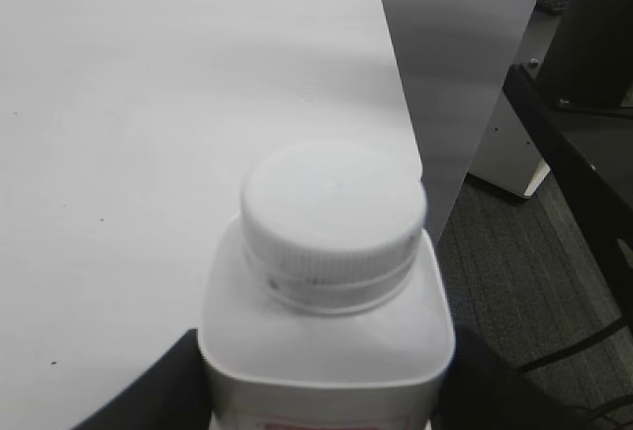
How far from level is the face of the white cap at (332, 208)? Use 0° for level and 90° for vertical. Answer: 5°
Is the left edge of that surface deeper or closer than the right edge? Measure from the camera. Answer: Closer
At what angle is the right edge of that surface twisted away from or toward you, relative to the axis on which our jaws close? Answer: Away by 6°
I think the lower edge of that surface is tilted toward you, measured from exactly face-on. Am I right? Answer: Yes
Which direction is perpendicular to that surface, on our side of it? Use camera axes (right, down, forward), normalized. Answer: (0.10, -0.67, -0.73)
